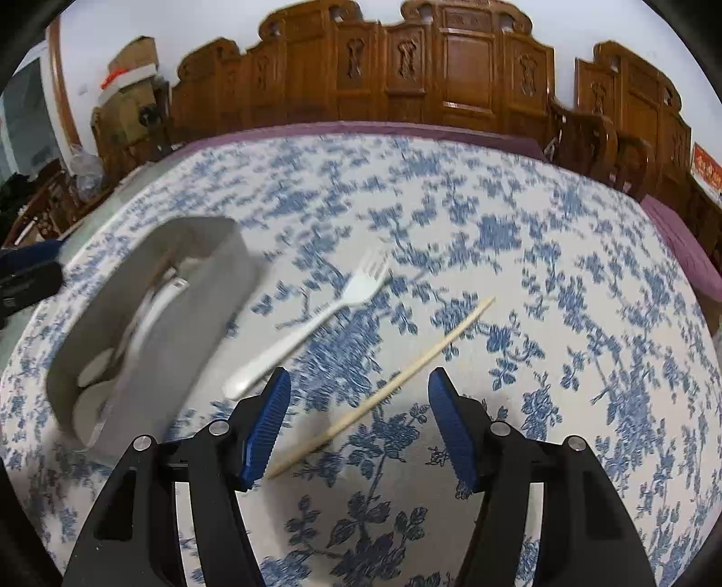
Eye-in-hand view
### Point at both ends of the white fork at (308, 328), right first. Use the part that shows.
(394, 261) and (224, 395)

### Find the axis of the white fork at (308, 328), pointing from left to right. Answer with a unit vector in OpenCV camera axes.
[0.70, -0.55, 0.45]

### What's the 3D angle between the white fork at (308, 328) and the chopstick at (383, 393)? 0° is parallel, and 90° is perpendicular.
7 deg

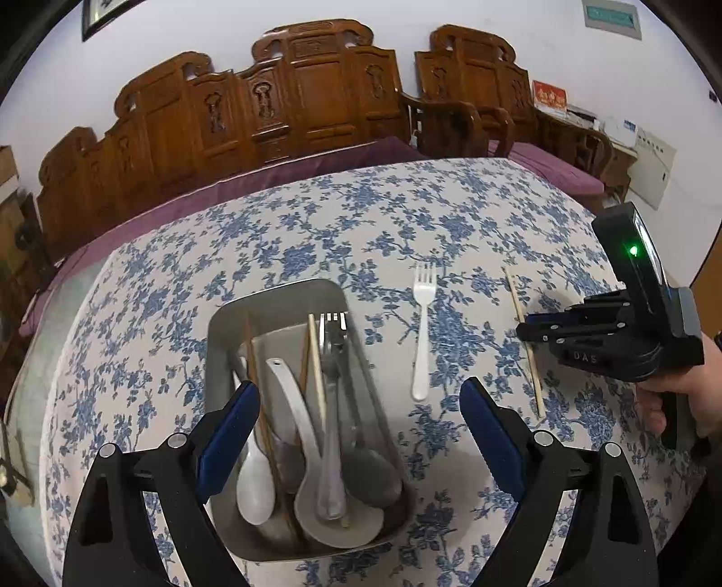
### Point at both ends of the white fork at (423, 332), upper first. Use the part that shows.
(425, 263) and (419, 401)

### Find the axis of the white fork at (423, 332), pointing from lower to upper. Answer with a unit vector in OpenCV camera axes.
[0.17, -0.73, 0.67]

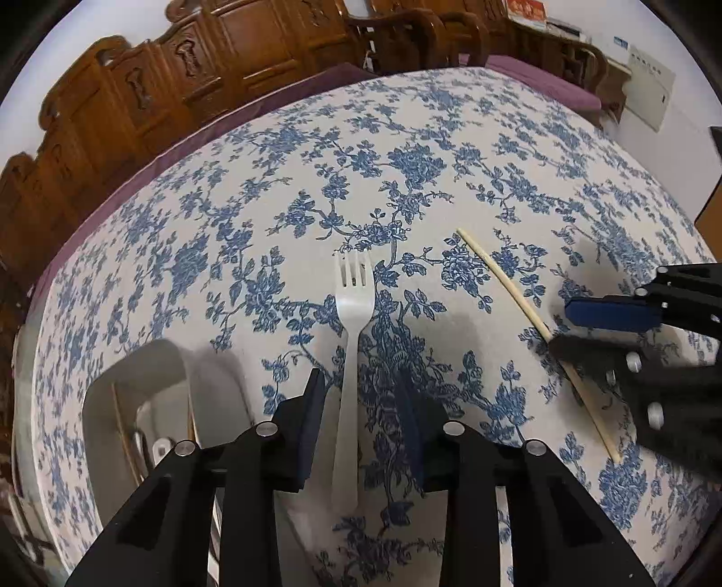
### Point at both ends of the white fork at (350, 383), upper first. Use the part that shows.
(358, 250) and (342, 515)

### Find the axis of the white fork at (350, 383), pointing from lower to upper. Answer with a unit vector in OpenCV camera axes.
[0.05, -0.89, 0.46]

